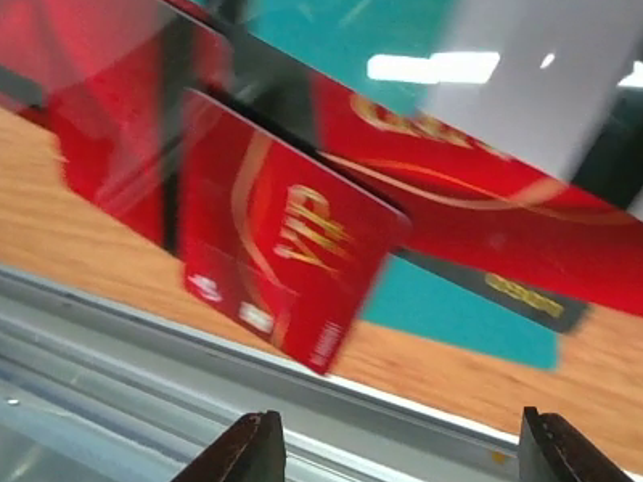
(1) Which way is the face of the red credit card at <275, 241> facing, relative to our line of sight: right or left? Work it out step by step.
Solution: Normal (right, down, forward): (-0.53, 0.63, -0.58)
Result: left
